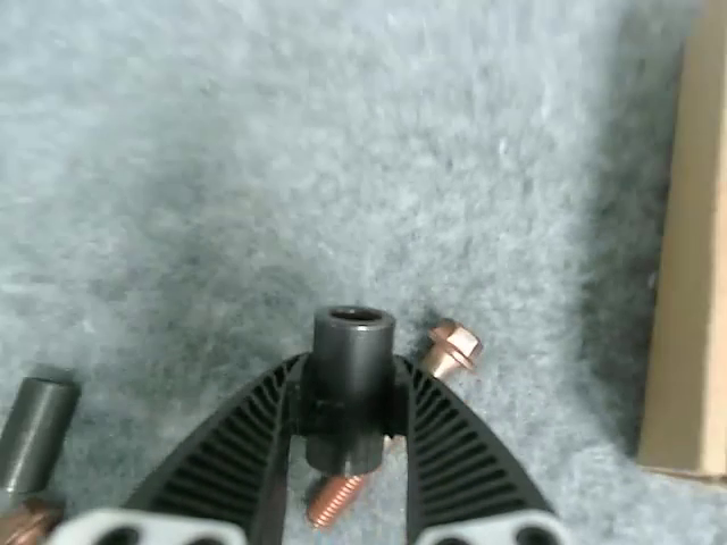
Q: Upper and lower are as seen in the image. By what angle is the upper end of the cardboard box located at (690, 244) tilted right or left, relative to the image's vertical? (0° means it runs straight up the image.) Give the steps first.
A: Ends: upper (704, 1); lower (672, 474)
Result: Right by 4 degrees.
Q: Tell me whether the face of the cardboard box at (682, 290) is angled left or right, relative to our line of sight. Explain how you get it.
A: Normal (right, down, forward): (-0.95, -0.20, 0.23)
Result: Left.
